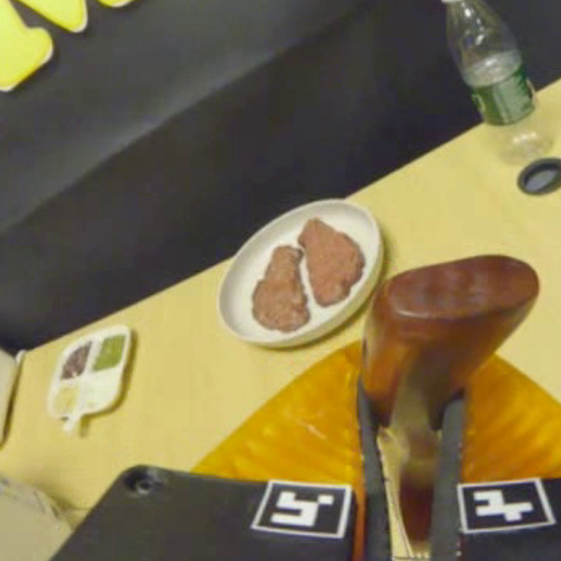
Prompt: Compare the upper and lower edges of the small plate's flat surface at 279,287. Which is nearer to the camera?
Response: Lower.

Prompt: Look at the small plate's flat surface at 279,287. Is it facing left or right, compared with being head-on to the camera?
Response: Left.

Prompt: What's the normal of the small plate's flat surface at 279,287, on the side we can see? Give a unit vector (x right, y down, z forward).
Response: [-0.59, -0.55, -0.59]

